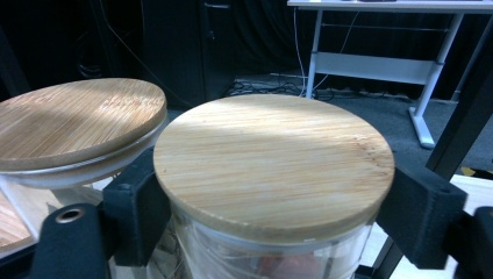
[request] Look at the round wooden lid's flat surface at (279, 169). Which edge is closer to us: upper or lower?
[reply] Lower
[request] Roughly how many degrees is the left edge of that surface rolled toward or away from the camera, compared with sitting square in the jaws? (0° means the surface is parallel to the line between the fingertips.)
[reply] 0°
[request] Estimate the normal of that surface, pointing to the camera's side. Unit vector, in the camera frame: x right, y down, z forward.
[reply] [0.01, -0.83, -0.56]
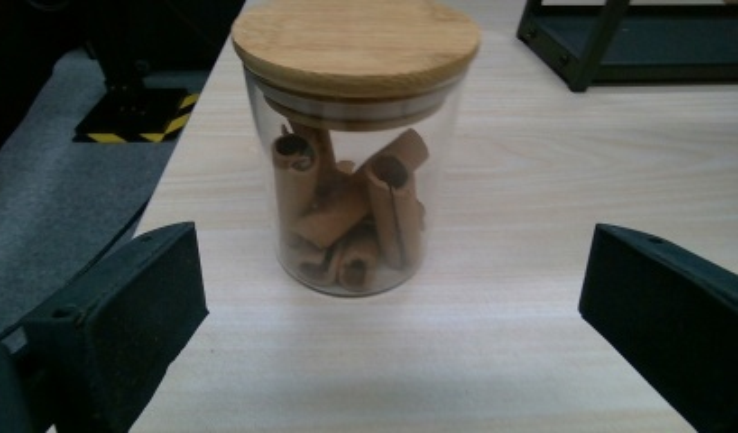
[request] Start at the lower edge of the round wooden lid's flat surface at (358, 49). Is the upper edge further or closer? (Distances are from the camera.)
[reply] Further
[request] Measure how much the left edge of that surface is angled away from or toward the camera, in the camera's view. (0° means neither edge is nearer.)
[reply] Toward by 3°
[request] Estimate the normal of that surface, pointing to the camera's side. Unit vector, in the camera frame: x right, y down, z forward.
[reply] [0.04, -0.70, -0.71]
